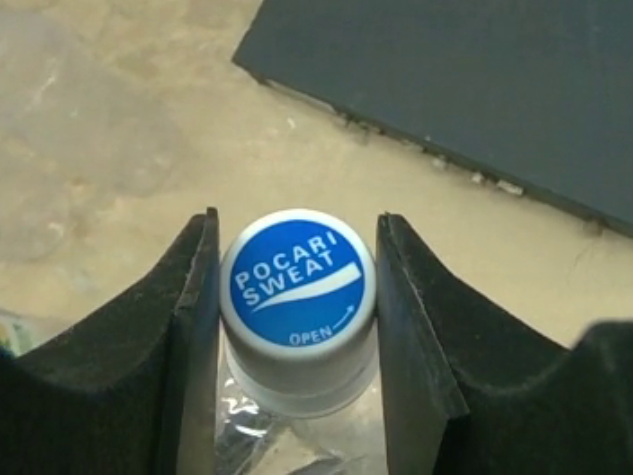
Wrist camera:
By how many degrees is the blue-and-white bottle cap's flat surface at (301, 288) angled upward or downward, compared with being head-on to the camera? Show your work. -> Normal (right, down, forward): [0.00, -0.57, -0.82]
Result: 32° up
